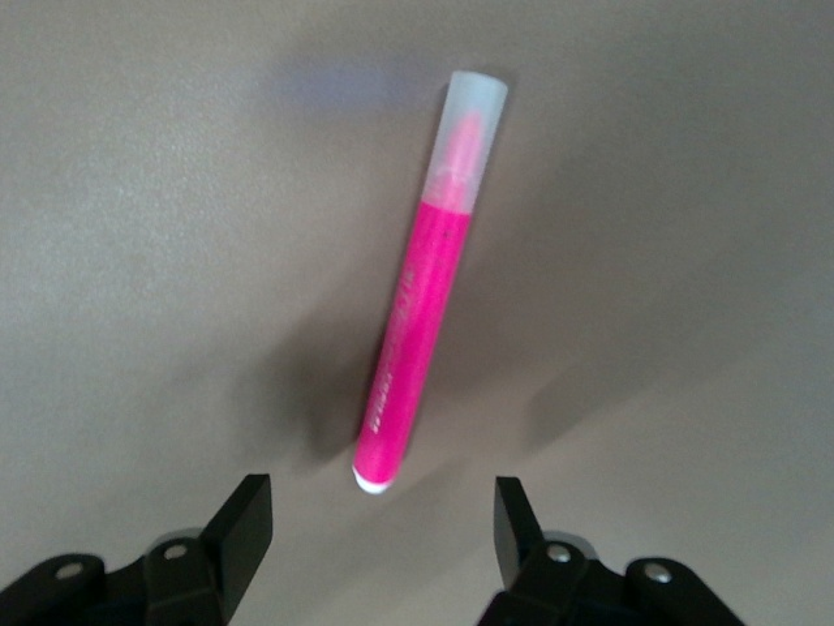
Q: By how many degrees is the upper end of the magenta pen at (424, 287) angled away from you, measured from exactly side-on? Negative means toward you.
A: -15
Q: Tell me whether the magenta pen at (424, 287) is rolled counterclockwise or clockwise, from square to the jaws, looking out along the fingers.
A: CW.
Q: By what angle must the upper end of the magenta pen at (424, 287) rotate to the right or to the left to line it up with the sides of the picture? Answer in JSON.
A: {"turn": "left", "degrees": 15}
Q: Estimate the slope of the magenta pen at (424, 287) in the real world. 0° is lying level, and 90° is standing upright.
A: 2 deg.
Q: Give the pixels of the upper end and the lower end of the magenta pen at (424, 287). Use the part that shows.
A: (482, 74) and (369, 492)
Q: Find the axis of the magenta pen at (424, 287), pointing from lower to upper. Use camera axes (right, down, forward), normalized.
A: (0.25, -0.93, -0.27)
